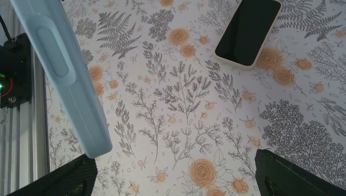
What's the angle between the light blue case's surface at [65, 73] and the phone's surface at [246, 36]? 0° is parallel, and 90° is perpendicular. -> 45°
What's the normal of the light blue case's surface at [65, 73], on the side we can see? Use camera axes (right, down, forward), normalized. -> x=0.39, y=0.12, z=-0.91
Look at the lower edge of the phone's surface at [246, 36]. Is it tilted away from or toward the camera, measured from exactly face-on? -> toward the camera
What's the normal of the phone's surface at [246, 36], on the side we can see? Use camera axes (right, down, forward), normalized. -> x=-0.23, y=-0.34, z=-0.91
